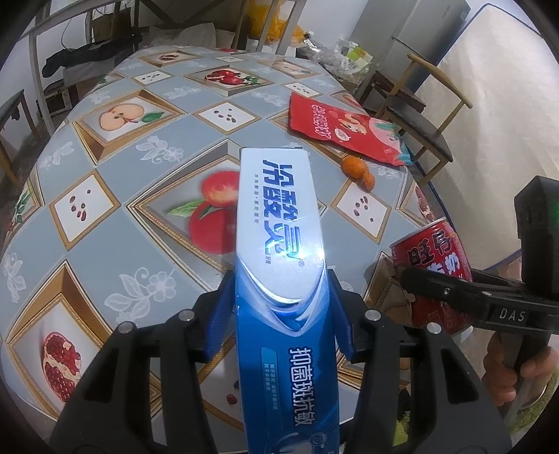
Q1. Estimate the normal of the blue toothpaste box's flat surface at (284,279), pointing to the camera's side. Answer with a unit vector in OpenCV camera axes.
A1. (0.14, -0.45, -0.88)

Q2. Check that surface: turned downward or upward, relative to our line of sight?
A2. Upward

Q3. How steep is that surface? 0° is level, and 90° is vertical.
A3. 9 degrees

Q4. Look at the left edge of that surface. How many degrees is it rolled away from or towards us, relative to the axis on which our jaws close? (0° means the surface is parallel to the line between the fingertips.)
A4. 7 degrees towards us

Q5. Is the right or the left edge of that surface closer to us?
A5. The left edge

